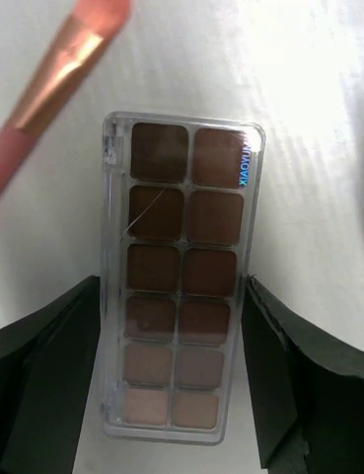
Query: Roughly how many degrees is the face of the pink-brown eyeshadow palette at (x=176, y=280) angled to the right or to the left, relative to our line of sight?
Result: Left by 3 degrees.
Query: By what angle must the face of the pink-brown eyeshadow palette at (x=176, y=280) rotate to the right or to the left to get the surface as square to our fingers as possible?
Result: Turn it right by 1 degree.
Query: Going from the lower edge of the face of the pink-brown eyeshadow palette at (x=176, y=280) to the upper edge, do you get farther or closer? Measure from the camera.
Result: Closer.
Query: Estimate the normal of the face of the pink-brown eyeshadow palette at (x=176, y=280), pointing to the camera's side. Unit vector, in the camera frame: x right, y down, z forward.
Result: (-0.04, 0.27, -0.96)
